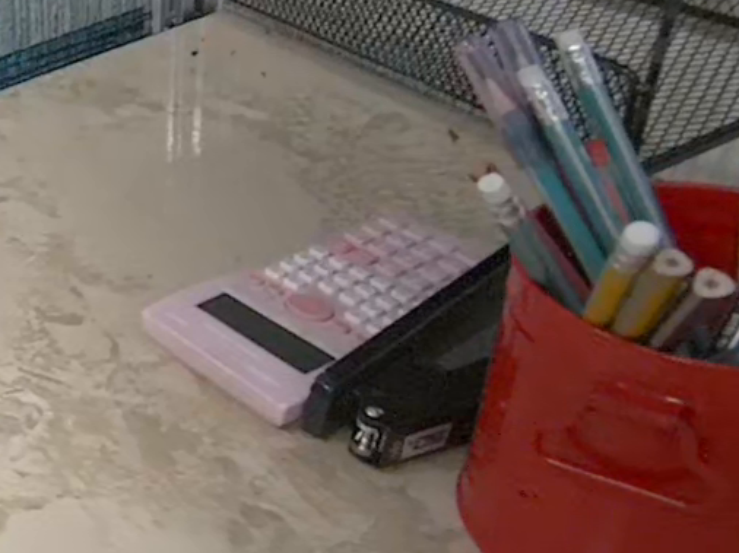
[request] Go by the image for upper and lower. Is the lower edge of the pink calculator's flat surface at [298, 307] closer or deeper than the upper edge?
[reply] closer
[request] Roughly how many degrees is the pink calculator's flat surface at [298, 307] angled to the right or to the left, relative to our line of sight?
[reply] 5° to the right
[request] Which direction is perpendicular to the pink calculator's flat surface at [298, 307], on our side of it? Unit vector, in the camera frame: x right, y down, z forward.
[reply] [0.07, -0.84, -0.54]
